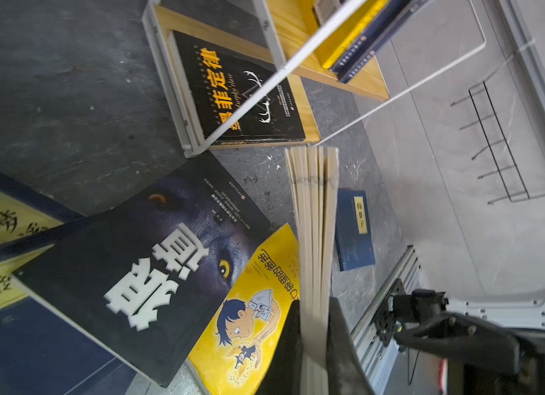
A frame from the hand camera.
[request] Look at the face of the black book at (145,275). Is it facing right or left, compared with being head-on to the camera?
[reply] Right.
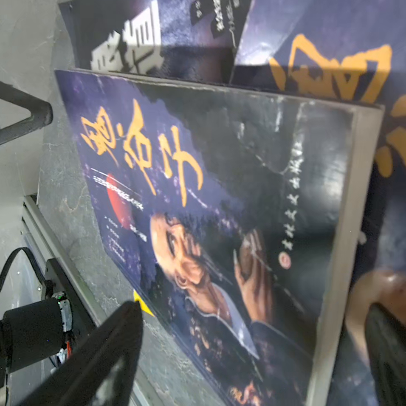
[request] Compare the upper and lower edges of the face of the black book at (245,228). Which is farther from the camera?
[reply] The lower edge.
